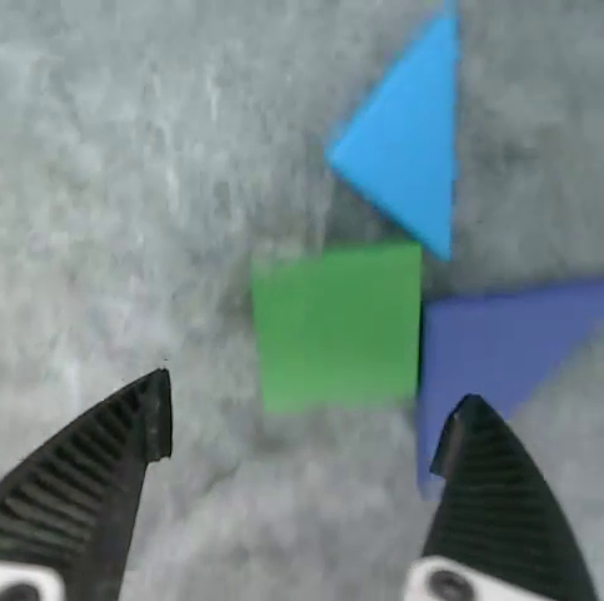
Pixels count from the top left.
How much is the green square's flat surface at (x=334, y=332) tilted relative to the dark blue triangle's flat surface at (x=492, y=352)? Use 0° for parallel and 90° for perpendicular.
2 degrees
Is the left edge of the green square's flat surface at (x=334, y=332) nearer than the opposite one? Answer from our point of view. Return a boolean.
True
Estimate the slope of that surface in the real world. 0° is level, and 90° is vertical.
2 degrees
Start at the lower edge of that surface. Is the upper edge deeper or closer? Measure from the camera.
Closer
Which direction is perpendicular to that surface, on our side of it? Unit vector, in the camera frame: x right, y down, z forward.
(0.15, 0.38, -0.92)
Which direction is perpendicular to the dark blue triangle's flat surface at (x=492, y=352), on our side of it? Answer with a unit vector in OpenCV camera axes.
(0.18, 0.37, -0.91)
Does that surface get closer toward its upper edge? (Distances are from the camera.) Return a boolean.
True
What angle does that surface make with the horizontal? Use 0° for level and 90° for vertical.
1 degree
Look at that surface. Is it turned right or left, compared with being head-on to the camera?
Right
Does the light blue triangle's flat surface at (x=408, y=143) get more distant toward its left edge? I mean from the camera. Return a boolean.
False
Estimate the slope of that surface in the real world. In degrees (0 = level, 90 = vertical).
1 degree
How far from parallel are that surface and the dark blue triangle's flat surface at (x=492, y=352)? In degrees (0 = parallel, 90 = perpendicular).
1 degree
